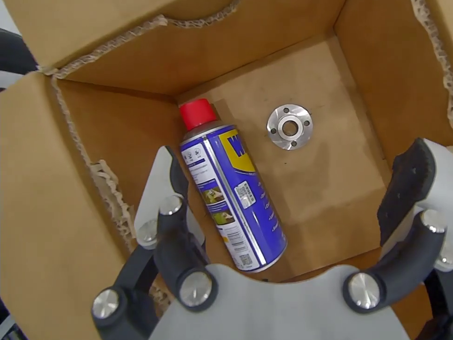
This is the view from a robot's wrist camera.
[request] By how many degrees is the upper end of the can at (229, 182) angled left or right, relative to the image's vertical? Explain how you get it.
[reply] Ends: upper (194, 100); lower (266, 268)
Result: 23° left
